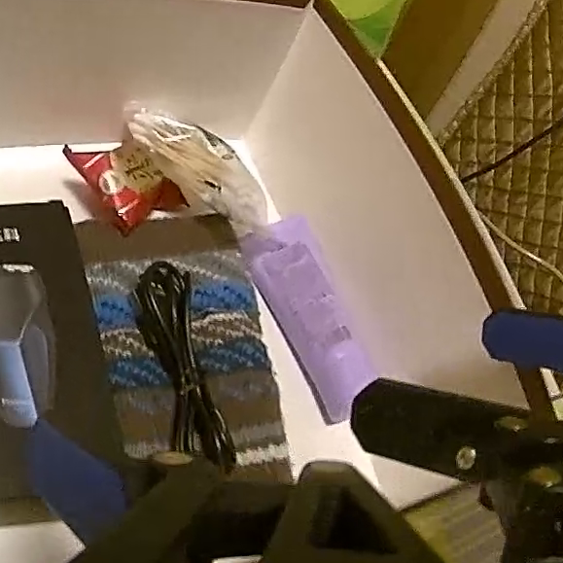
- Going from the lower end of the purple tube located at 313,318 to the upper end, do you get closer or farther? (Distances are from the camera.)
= farther
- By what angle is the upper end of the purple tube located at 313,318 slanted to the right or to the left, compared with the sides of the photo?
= 26 deg left
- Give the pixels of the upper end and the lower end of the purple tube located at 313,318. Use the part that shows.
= 263,225 and 357,413
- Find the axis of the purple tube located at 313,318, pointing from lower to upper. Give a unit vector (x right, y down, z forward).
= x=-0.45, y=-0.79, z=0.42
